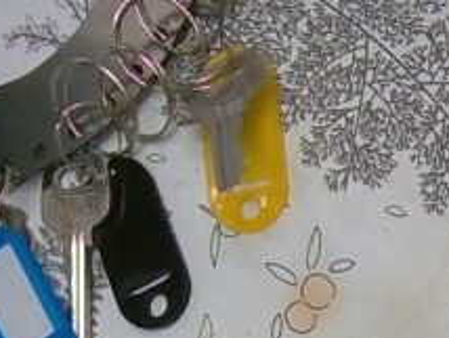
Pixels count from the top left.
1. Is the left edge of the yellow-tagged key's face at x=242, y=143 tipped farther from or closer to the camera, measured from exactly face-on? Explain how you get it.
Normal (right, down, forward): (-0.47, -0.36, -0.81)
Result: Farther from the camera.
